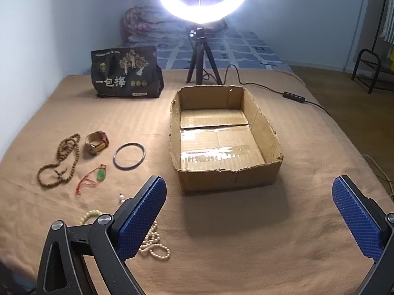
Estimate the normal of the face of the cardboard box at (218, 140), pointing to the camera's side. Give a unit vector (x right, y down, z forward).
x=-0.05, y=-0.72, z=-0.69
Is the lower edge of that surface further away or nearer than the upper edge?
Nearer
